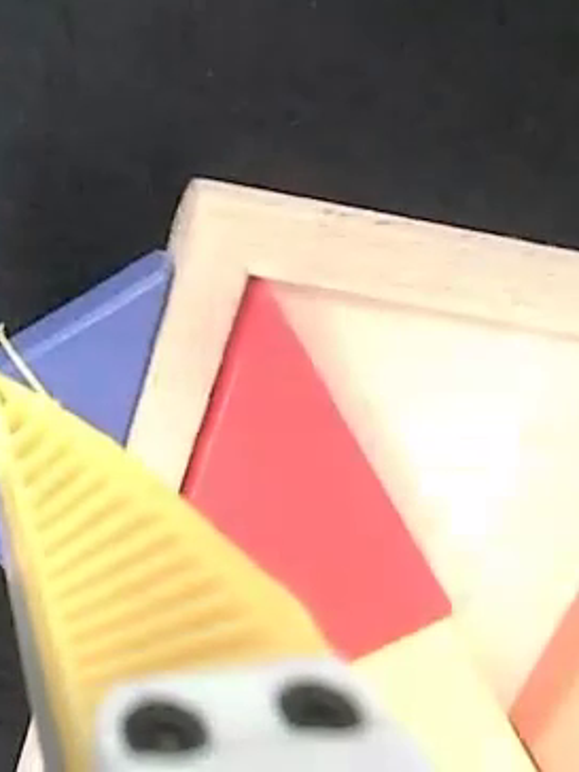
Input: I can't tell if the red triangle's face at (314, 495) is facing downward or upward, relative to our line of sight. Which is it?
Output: downward
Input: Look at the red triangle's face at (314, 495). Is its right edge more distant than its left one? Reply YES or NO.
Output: YES
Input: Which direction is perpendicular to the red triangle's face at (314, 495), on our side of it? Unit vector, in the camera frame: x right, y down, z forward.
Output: (0.29, 0.45, -0.84)
